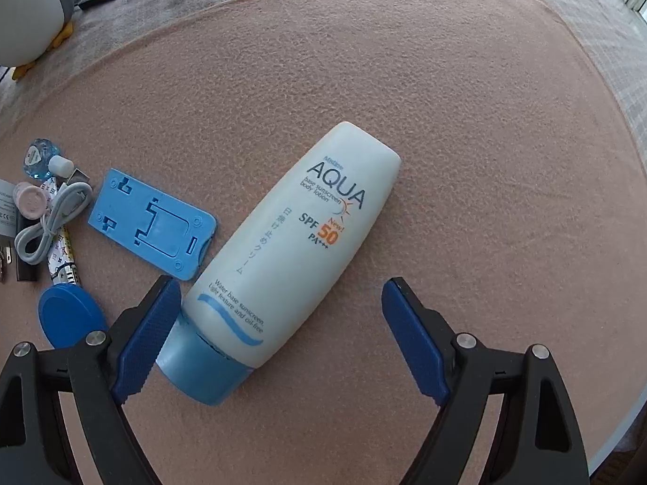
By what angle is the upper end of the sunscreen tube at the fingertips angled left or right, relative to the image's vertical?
37 degrees right
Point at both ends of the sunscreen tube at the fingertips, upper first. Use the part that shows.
372,135 and 181,391
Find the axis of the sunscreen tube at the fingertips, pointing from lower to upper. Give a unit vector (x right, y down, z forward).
(0.57, -0.81, 0.17)
